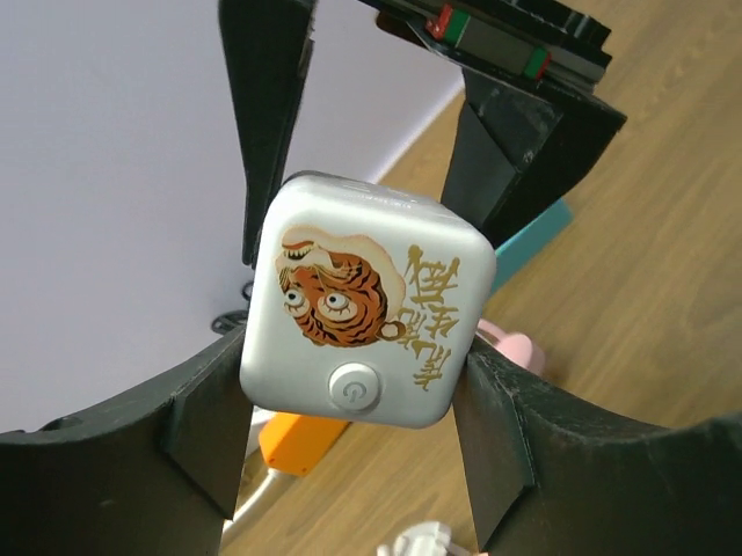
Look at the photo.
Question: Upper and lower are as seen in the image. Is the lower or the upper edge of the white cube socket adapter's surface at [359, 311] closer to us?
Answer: the upper edge

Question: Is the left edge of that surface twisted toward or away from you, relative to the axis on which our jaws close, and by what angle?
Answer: toward me by 6°

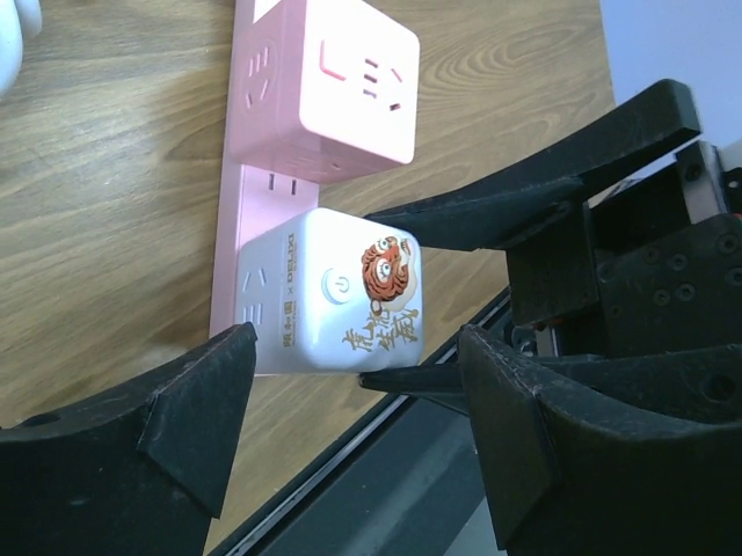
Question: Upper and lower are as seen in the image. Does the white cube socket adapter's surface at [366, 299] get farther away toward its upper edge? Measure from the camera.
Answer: yep

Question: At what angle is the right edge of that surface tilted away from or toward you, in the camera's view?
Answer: away from me by 37°

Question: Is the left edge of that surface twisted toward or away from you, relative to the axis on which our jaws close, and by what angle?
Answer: toward me by 38°

